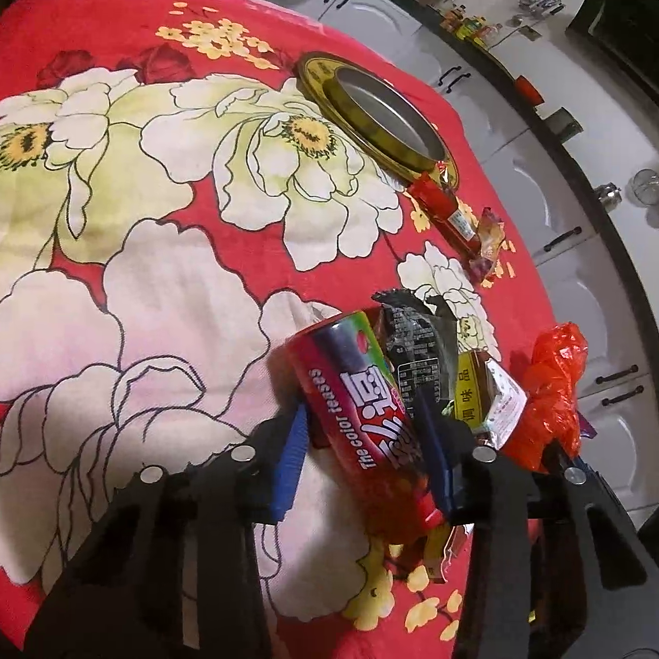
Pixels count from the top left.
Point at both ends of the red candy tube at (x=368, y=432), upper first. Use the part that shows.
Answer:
(x=323, y=321) and (x=415, y=540)
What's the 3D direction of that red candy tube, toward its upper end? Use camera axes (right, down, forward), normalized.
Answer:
[-0.36, -0.93, 0.05]
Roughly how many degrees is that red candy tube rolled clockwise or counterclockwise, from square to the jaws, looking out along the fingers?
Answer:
23° CCW
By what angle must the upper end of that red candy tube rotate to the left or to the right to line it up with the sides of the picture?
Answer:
Turn it 23° right
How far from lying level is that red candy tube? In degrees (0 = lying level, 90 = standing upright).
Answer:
1°
